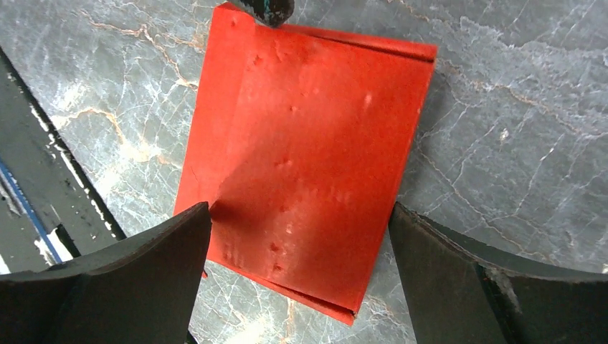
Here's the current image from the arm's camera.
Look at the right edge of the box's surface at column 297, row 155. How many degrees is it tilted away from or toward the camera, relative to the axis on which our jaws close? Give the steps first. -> Normal (right, down, forward): [-0.20, 0.11, -0.97]
Line between the fingertips: [1.00, 0.00, 0.00]
Result: toward by 12 degrees
